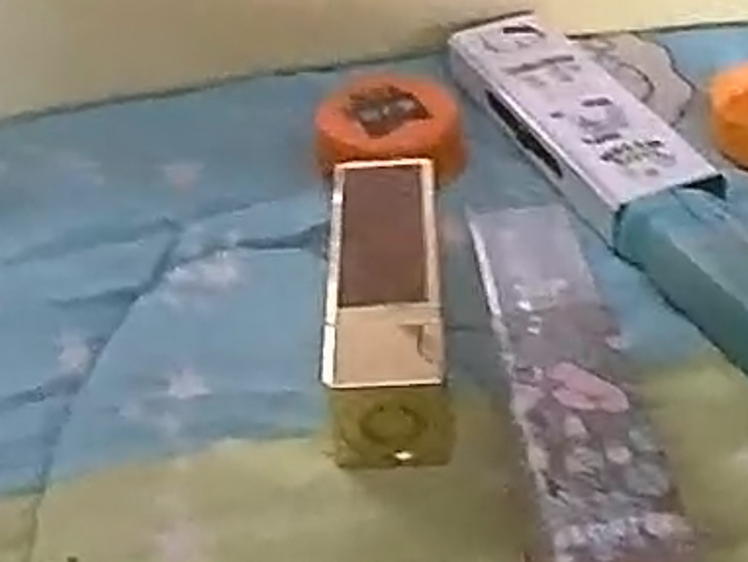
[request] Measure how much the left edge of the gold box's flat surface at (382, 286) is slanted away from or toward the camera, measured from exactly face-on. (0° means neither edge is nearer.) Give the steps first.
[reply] Normal (right, down, forward): [-0.06, -0.76, -0.64]
Result: 5° away
